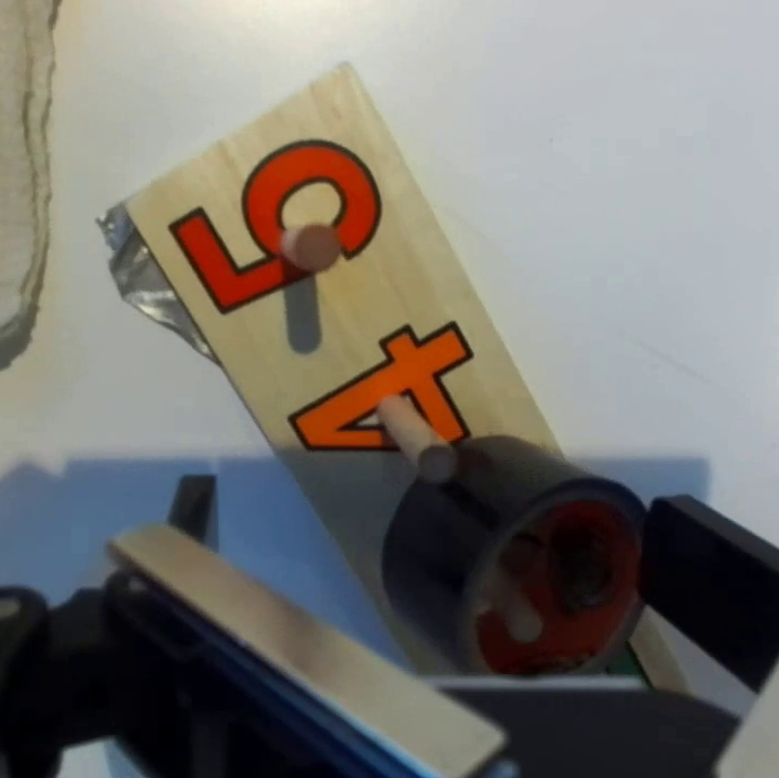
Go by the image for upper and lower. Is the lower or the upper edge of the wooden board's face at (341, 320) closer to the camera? Upper.
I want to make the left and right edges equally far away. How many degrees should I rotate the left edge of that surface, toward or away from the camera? Turn it 4 degrees away from the camera.
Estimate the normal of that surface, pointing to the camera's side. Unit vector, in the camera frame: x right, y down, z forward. x=0.13, y=0.24, z=-0.96
